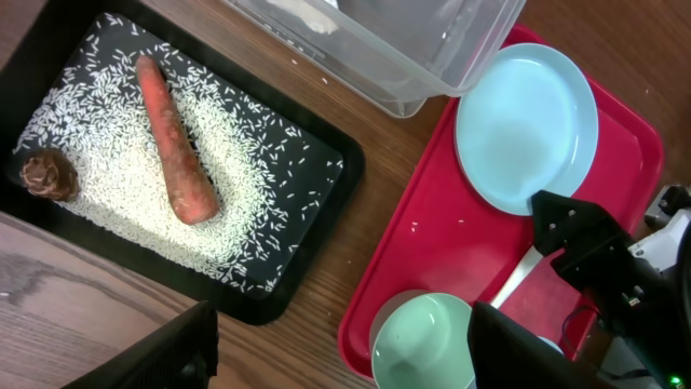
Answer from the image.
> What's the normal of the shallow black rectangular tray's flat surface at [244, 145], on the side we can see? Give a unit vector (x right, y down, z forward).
[0.25, 0.06, -0.97]
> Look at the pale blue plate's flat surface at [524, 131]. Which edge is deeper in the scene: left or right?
the right edge
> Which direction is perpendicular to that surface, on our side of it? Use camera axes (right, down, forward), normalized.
[0.24, 0.10, -0.97]
